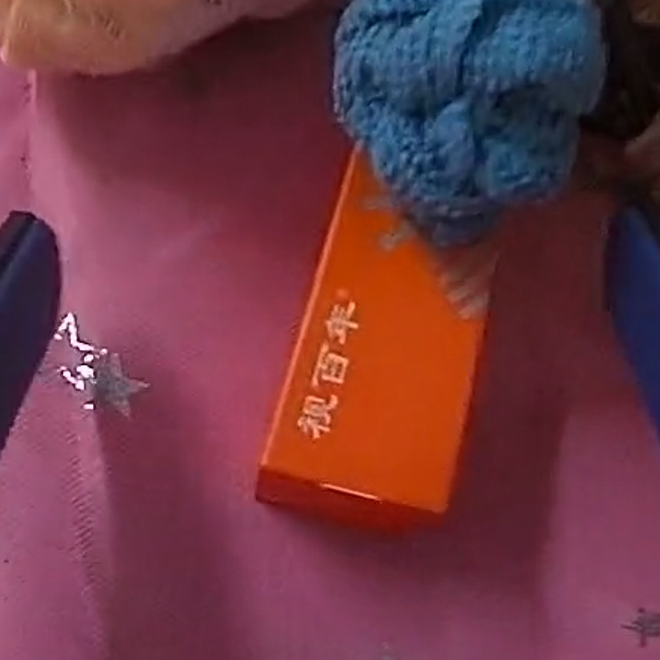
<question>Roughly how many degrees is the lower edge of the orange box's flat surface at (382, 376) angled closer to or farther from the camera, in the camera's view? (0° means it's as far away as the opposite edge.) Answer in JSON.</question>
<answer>{"direction": "closer", "degrees": 15}</answer>
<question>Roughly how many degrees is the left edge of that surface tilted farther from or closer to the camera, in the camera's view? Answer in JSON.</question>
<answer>{"direction": "closer", "degrees": 7}</answer>
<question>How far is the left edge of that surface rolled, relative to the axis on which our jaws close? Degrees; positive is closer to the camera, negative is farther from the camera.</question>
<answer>3</answer>
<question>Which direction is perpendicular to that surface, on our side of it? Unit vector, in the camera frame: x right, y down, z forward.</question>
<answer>(0.07, -0.31, -0.95)</answer>
